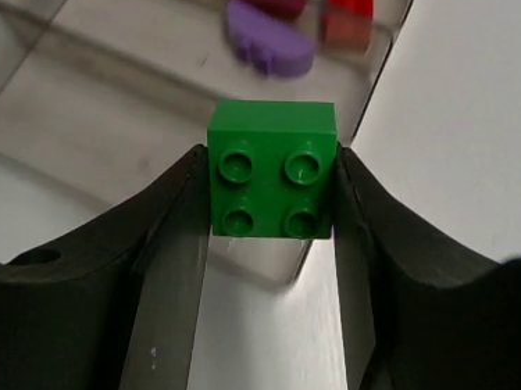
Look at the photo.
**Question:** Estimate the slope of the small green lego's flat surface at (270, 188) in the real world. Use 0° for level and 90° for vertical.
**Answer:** 43 deg

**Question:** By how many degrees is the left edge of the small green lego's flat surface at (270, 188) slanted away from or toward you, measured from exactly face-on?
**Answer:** away from me by 4 deg

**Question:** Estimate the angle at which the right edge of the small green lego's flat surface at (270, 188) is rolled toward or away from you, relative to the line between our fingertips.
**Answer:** toward me by 1 deg

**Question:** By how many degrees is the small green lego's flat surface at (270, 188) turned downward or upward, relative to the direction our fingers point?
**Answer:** upward by 31 deg

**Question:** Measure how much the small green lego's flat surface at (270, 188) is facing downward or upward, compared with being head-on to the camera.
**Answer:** downward by 29 deg

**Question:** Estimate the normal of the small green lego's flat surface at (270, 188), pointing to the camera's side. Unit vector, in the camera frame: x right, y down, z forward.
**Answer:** x=-0.08, y=0.50, z=-0.86

